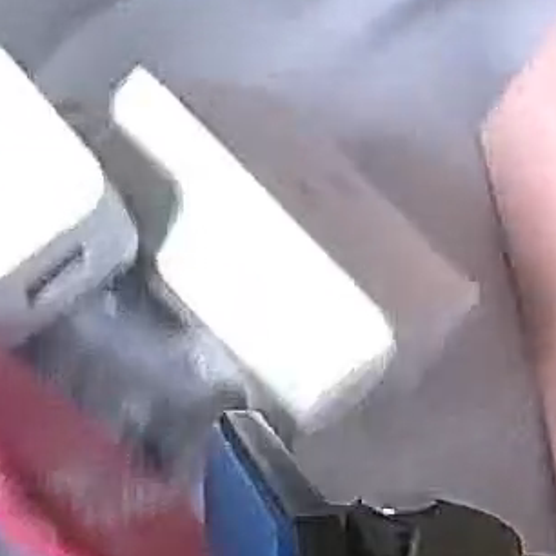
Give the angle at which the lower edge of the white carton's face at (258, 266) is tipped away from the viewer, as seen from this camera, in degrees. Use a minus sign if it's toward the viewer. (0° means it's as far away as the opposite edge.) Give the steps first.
Normal (right, down, forward): [-0.28, 0.01, -0.96]
Result: 0
